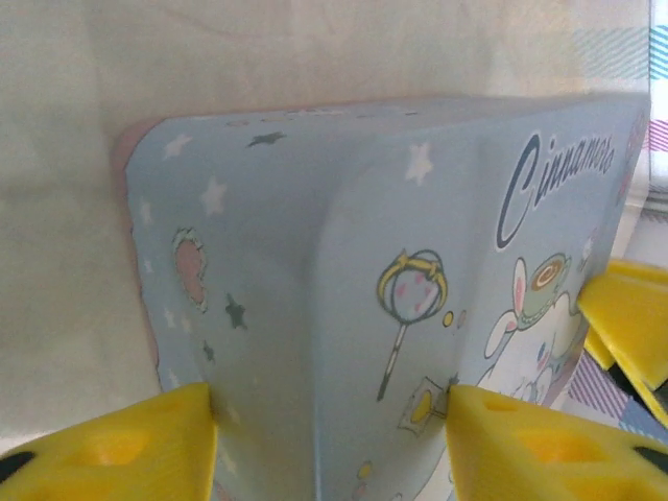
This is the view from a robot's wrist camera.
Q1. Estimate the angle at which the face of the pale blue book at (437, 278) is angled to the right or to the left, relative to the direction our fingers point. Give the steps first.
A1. Normal (right, down, forward): x=0.69, y=0.27, z=-0.67
Fingers: x=-0.02, y=-0.44, z=0.90
Result: 43 deg right

